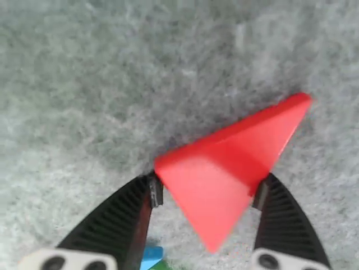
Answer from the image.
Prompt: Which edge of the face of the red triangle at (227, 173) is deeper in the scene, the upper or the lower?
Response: Lower

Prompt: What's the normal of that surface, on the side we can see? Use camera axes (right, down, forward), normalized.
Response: (0.06, 0.54, -0.84)

